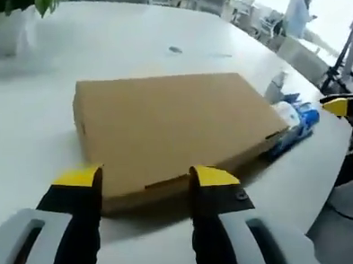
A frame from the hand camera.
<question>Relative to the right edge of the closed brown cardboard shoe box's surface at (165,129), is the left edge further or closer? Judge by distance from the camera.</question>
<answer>Closer</answer>
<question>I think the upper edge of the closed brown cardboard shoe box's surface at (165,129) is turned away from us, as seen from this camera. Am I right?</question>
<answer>Yep</answer>
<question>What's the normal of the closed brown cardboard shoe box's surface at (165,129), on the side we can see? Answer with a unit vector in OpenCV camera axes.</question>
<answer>(0.26, -0.59, -0.76)</answer>
